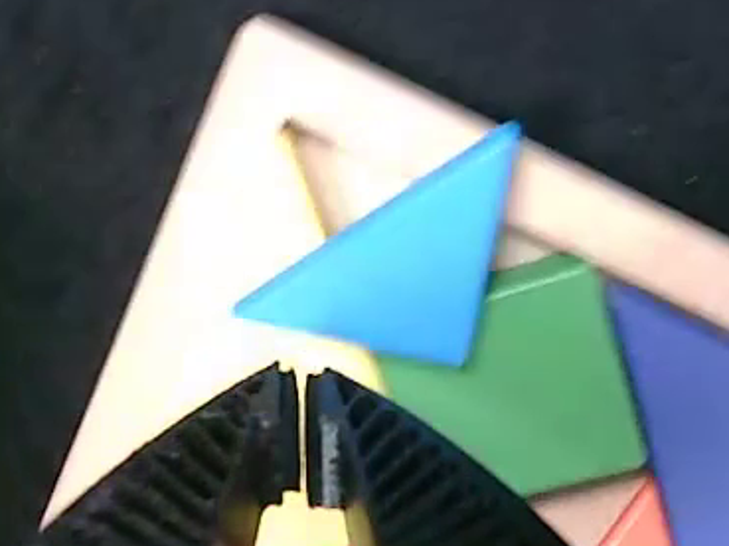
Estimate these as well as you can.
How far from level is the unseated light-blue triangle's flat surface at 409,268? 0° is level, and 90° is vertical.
2°.
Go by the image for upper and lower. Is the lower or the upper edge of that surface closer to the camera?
The upper edge.
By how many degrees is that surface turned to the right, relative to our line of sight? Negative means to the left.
-3
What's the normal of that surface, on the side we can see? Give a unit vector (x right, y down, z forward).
(-0.09, 0.33, -0.94)
